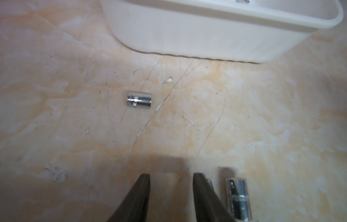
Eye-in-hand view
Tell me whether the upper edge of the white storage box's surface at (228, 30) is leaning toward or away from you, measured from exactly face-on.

Toward.

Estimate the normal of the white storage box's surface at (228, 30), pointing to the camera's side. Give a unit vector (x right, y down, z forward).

[0.03, 0.99, -0.16]

